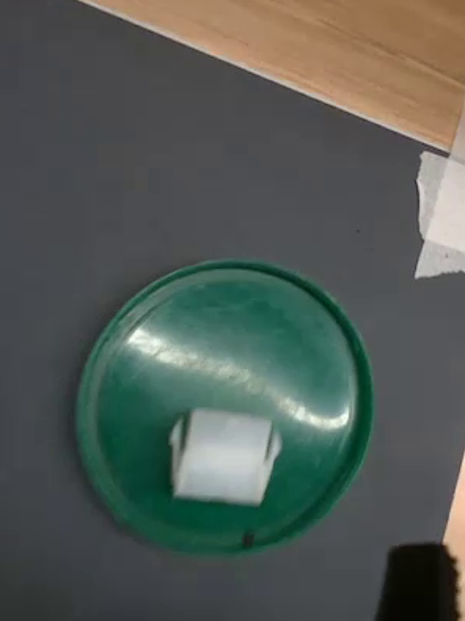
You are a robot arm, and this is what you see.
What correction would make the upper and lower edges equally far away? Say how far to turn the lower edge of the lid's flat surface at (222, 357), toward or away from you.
turn it 2 degrees away from me
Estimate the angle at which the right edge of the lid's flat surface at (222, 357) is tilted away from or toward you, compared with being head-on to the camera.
10 degrees away from me
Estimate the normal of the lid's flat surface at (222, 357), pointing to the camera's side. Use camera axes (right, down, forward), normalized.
[0.18, -0.09, -0.98]
